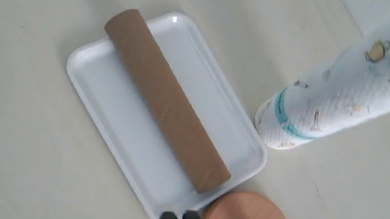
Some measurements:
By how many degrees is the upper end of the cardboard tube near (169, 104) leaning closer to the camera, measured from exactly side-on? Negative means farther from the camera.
-7
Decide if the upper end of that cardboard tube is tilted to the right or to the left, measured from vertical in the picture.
Left
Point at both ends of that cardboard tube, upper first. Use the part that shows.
(119, 14) and (215, 187)
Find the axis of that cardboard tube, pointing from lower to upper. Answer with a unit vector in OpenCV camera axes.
[-0.49, -0.87, 0.07]
